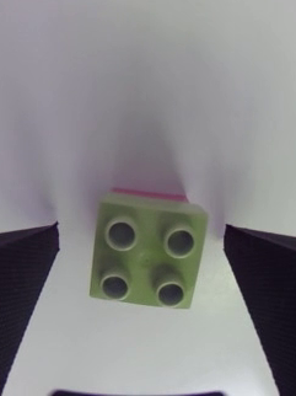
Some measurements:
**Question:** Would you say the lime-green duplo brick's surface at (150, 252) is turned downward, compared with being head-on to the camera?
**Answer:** Yes.

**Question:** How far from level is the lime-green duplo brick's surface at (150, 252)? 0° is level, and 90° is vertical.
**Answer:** 7 deg.

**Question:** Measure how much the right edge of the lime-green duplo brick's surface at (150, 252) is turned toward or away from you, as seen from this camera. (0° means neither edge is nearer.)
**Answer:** Toward me by 2 deg.

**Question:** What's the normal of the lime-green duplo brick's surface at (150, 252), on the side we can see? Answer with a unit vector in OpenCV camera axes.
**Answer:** x=-0.04, y=0.14, z=-0.99

